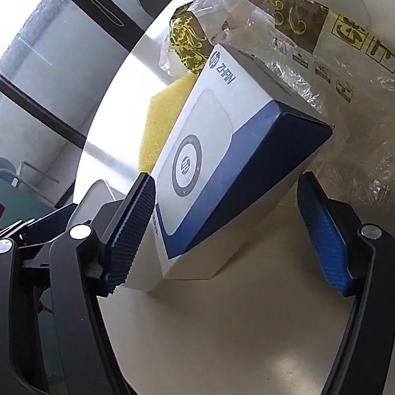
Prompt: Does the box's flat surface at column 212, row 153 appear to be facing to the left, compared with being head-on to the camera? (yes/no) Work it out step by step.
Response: Normal (right, down, forward): (-0.85, -0.08, -0.52)
Result: Yes.

